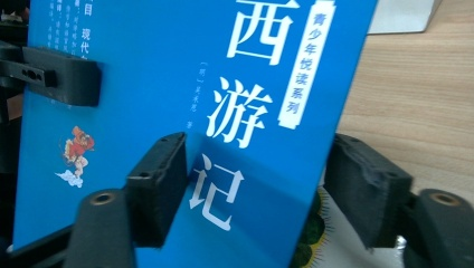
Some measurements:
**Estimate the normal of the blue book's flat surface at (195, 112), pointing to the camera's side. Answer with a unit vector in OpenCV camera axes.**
(-0.43, 0.08, -0.90)

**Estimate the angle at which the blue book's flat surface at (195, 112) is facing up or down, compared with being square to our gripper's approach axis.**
Up by 13 deg.

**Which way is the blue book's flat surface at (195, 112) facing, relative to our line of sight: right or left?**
Left.

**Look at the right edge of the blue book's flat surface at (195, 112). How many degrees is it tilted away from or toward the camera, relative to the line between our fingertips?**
Toward the camera by 26 deg.

